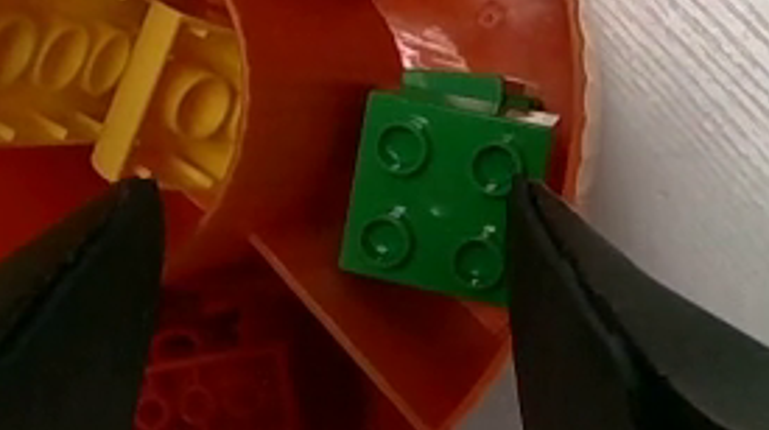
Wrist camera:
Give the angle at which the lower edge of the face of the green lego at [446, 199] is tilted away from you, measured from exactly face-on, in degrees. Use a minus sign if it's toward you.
11

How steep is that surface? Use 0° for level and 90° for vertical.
7°

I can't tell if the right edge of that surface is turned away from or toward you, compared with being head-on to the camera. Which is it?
toward me

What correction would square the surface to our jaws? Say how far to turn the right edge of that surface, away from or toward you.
turn it 12° away from me

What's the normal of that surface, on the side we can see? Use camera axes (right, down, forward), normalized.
x=-0.21, y=0.20, z=-0.96

